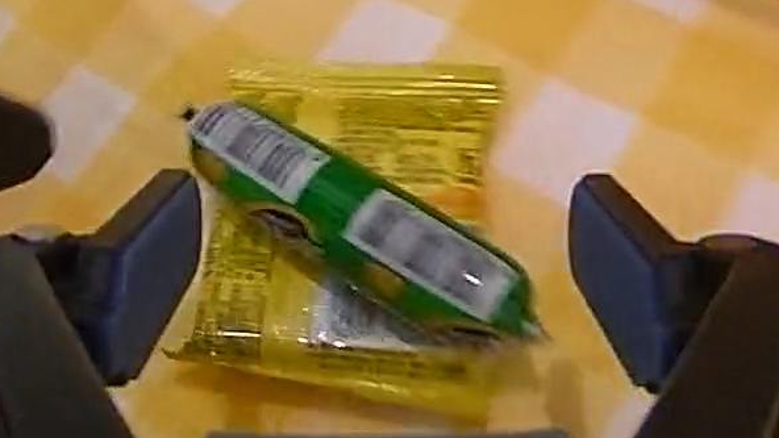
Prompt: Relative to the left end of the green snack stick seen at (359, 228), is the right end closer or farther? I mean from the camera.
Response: Closer

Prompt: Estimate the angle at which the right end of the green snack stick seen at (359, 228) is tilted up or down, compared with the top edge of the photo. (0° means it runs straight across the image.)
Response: Down by 31°

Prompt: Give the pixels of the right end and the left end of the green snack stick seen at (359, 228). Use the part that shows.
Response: (537, 332) and (185, 116)

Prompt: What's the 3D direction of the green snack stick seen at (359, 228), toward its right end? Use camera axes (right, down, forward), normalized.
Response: [0.81, 0.49, -0.32]

